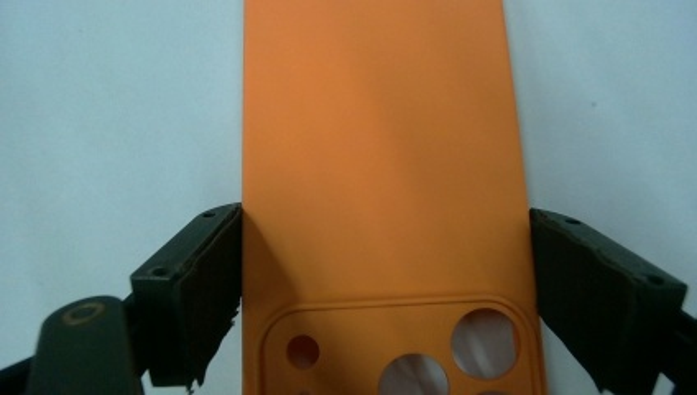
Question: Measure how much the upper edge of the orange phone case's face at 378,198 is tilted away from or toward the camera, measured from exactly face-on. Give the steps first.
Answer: Normal (right, down, forward): (0.01, -0.19, -0.98)
Result: 11° away

